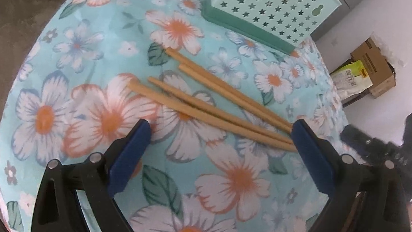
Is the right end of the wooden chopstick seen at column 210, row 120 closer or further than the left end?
Further
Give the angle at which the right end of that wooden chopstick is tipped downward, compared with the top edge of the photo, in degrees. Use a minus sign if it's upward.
22
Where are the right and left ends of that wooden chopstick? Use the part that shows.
column 296, row 149 and column 128, row 82
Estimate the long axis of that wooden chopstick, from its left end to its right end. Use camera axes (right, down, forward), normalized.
(0.87, 0.36, 0.34)
